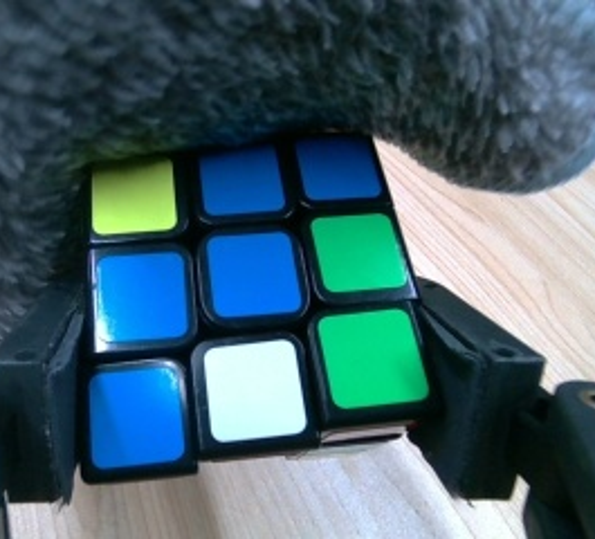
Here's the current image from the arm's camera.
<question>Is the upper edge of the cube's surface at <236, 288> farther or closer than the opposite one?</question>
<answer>Farther</answer>
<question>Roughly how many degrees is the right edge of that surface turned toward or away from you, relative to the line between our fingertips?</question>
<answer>1° toward</answer>
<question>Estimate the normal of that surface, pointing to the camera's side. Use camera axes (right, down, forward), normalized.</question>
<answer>x=0.18, y=-0.32, z=-0.93</answer>
